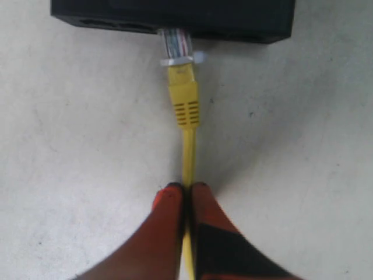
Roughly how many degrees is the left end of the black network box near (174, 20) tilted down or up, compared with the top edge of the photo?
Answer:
2 degrees up
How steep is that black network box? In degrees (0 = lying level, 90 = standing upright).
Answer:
3 degrees
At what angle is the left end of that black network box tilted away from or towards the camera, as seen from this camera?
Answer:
4 degrees away from the camera
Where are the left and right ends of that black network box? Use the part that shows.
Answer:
(51, 15) and (292, 24)
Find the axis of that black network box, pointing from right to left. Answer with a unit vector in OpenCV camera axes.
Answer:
(-1.00, -0.04, 0.00)
